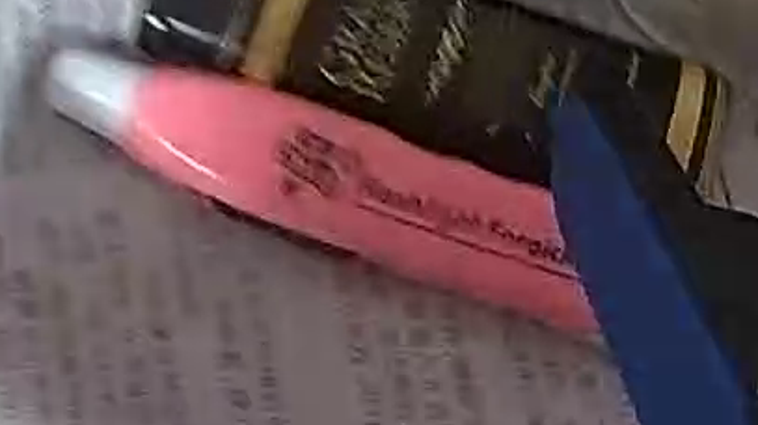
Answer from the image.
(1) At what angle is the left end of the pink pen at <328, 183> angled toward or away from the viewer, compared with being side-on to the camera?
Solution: toward by 2°
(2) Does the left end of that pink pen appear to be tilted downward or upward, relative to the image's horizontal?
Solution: up
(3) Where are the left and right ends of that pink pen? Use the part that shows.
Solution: <45, 70> and <616, 281>
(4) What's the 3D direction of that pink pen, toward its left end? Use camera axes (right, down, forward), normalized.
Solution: [-0.93, -0.35, -0.08]
